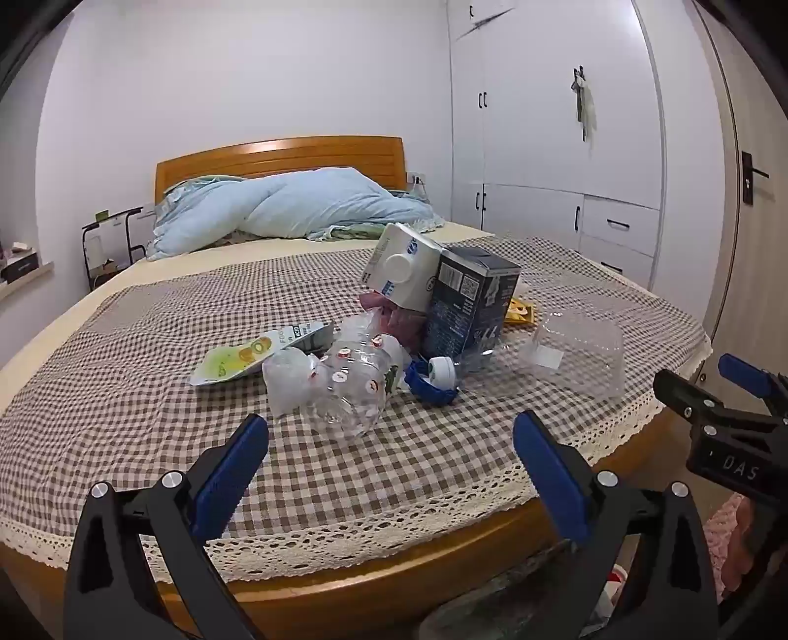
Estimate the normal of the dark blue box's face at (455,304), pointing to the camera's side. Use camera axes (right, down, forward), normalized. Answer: x=-0.80, y=0.17, z=-0.58
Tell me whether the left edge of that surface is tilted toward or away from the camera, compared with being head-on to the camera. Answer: away from the camera
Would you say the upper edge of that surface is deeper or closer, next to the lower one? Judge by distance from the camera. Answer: closer
